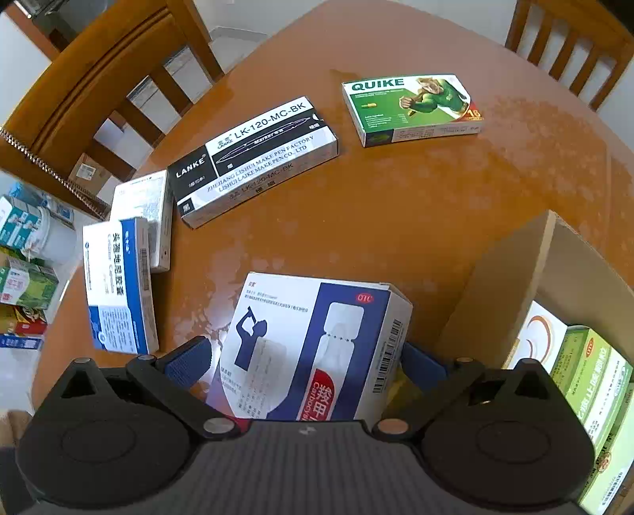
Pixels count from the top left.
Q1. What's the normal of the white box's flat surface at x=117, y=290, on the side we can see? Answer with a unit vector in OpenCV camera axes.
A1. (-0.02, 0.03, -1.00)

